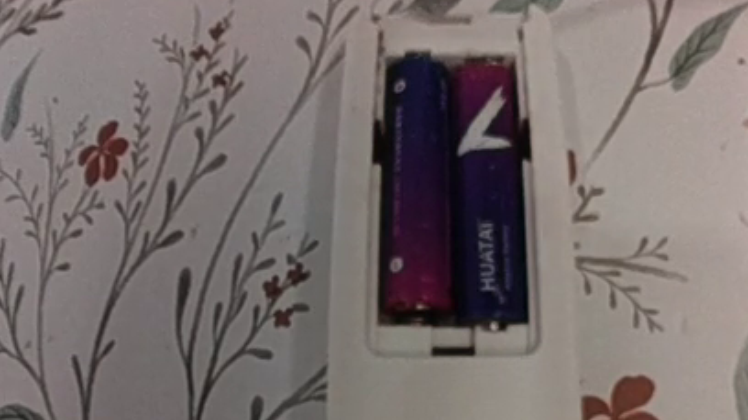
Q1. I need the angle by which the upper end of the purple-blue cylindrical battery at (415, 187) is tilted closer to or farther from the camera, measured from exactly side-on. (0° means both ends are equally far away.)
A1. 27° farther from the camera

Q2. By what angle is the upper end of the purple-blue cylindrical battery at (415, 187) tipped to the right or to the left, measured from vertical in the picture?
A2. 1° to the right

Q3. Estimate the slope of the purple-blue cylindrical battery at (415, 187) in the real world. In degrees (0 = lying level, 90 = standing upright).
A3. 8°

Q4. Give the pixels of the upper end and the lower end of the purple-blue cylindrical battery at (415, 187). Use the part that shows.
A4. (418, 54) and (413, 320)

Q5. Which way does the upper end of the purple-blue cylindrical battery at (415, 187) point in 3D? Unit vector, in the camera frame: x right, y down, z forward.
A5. (0.03, -0.92, 0.40)

